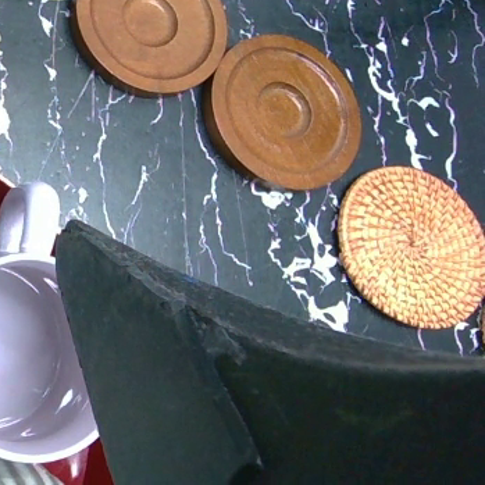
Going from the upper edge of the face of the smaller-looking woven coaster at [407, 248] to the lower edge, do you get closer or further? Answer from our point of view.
Closer.
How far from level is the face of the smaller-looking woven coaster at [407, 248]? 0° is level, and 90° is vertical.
0°.
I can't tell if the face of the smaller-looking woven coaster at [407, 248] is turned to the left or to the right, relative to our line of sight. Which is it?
Right.
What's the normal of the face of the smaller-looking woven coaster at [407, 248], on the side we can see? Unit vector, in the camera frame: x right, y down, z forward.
[0.60, -0.12, -0.79]
